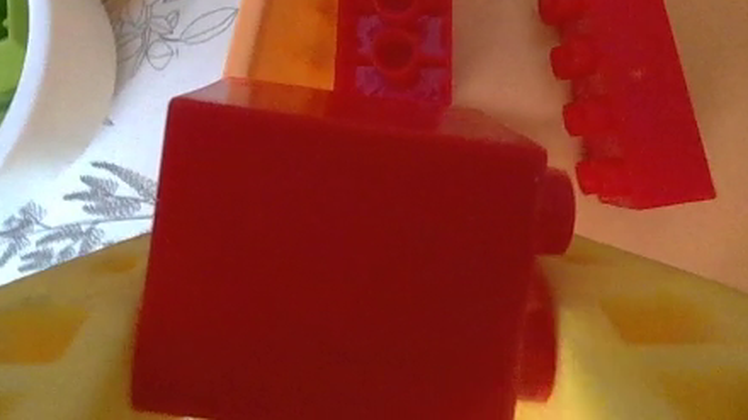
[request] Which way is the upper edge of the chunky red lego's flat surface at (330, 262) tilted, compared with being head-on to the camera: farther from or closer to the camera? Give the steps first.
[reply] Normal (right, down, forward): (0.03, 0.26, -0.96)
Result: Closer
